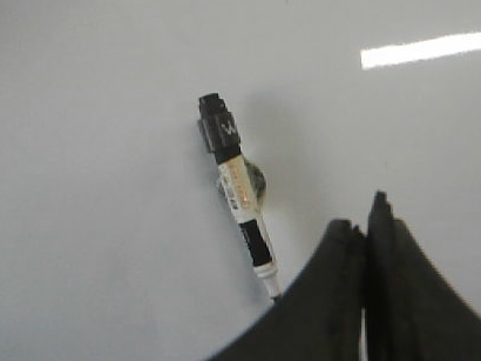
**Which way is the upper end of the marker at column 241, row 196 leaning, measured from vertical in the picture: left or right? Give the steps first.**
Ends: upper column 206, row 95; lower column 277, row 299
Result: left

